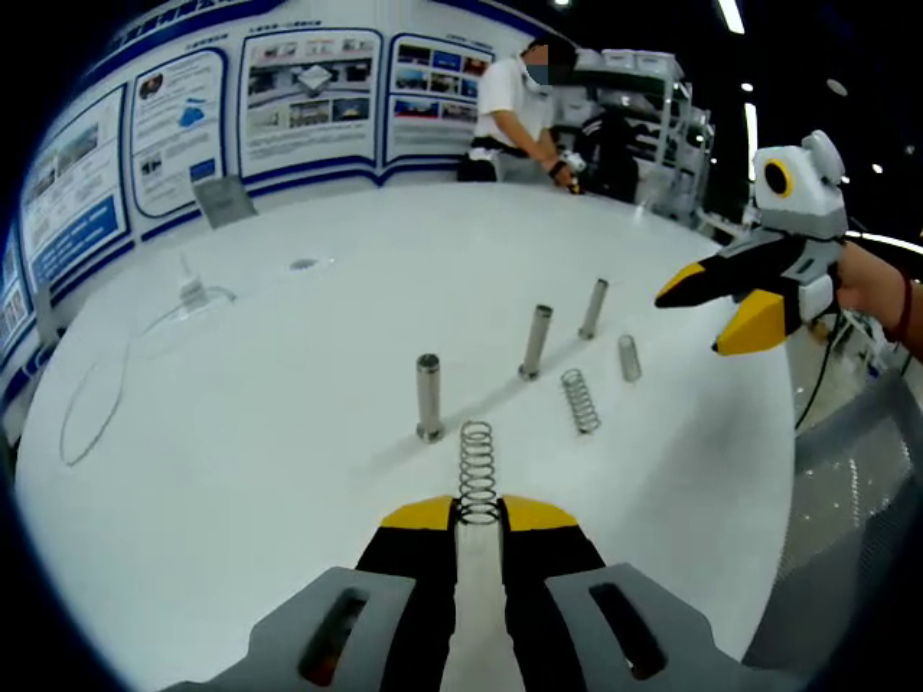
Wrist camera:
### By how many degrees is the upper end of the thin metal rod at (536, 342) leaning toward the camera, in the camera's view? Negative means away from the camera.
35

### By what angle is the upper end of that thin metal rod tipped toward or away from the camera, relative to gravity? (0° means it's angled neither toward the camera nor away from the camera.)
0 deg.

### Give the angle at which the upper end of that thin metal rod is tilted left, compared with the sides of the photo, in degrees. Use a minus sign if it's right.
-14

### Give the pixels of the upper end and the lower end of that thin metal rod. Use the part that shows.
(544, 305) and (526, 379)

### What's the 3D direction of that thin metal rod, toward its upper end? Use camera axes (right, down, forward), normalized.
(0.05, -0.79, -0.61)

